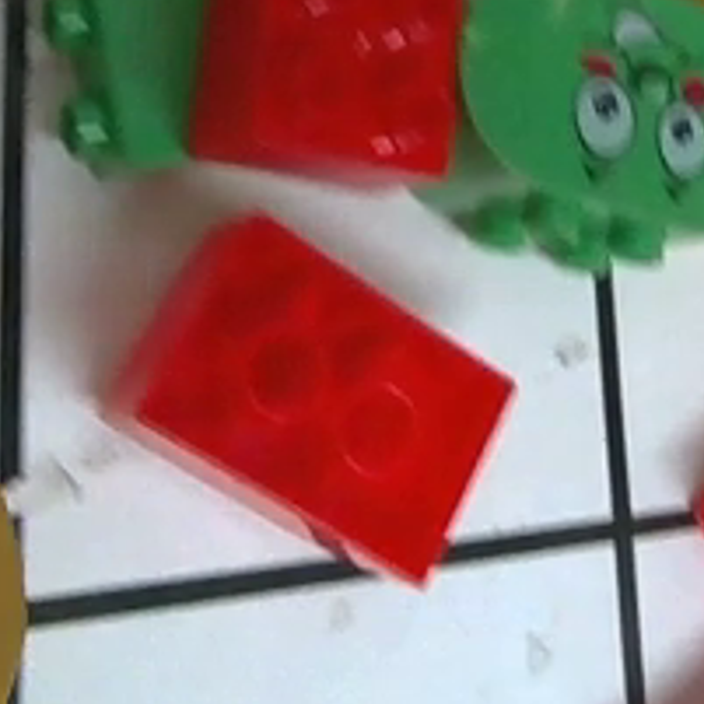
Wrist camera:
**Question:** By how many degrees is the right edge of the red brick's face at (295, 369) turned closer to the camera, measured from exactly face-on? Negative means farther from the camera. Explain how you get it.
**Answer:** Normal (right, down, forward): [0.37, -0.01, -0.93]
Result: -19

